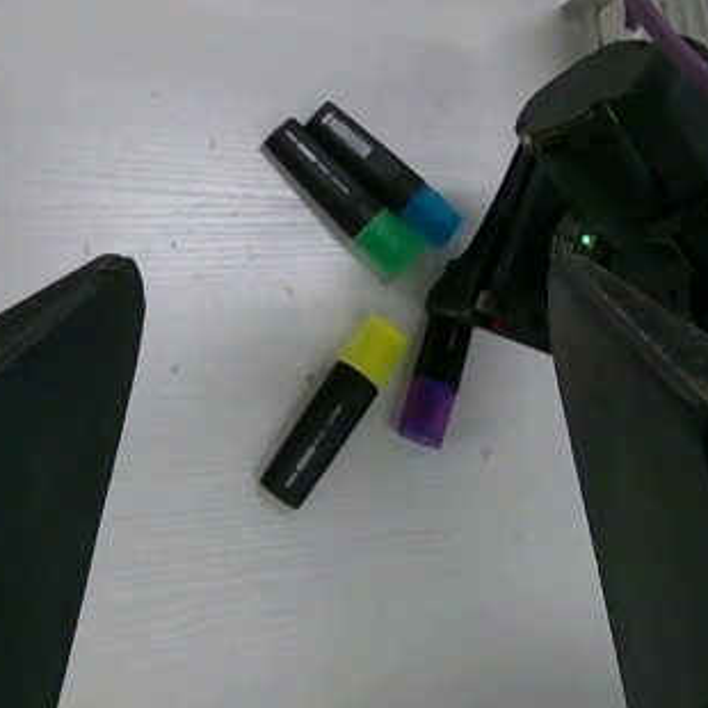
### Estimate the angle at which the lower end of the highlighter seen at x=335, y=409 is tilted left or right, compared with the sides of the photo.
34 degrees left

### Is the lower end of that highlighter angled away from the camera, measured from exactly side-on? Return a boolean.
false

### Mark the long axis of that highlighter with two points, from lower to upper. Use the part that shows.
x=276, y=497 and x=392, y=325

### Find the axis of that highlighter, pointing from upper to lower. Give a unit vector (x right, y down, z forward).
[-0.54, 0.78, -0.31]

